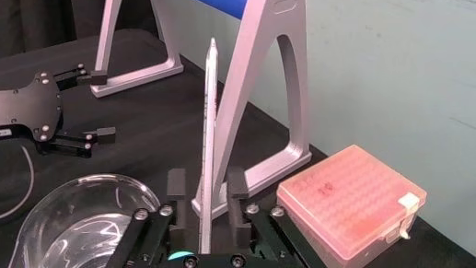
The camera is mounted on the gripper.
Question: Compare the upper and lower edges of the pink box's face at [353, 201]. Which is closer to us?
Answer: lower

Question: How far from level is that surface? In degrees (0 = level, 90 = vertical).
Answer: 1°

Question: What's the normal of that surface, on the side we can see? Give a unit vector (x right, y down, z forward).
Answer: [0.06, -0.76, -0.64]

